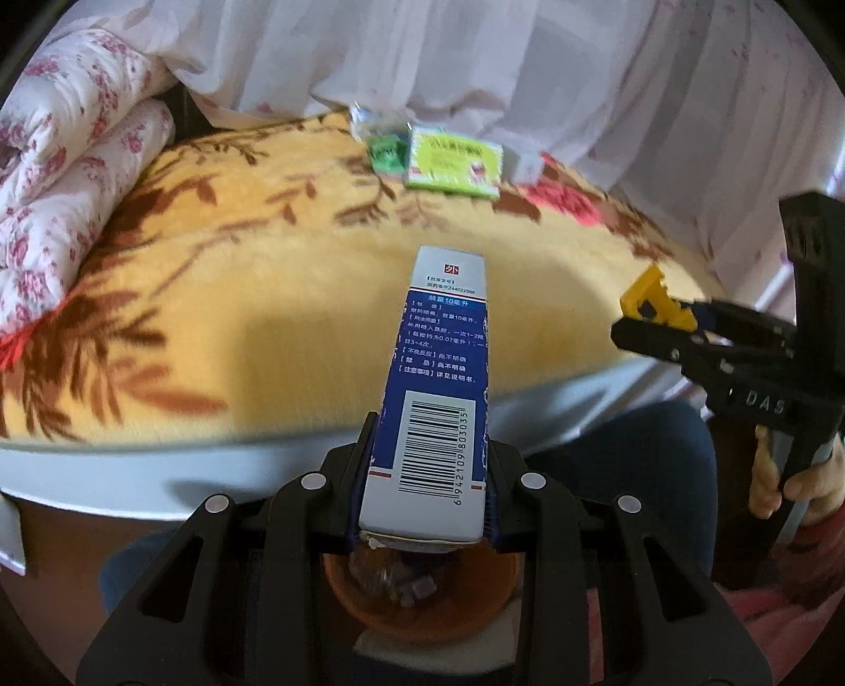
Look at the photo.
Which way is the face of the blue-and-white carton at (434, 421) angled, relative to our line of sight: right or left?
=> right
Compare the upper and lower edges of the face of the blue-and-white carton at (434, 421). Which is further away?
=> upper
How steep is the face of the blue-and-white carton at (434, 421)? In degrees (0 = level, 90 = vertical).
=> 5 degrees
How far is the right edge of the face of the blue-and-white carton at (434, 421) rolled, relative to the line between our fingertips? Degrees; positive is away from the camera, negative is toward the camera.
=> 6
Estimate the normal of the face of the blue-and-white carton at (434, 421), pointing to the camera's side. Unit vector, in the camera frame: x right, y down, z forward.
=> (0.11, -0.63, -0.77)
